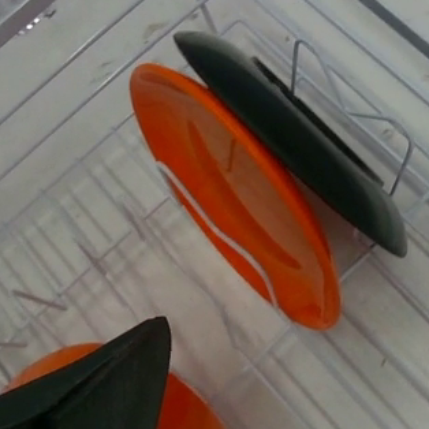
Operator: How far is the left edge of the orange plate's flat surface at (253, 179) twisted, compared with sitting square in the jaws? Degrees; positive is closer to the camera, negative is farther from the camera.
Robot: -47
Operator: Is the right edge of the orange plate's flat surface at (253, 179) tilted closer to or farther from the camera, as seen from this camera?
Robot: Closer.
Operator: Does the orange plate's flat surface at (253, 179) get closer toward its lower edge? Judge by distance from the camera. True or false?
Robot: False.
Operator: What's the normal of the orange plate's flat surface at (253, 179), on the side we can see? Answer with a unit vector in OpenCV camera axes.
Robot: x=-0.78, y=0.59, z=-0.23
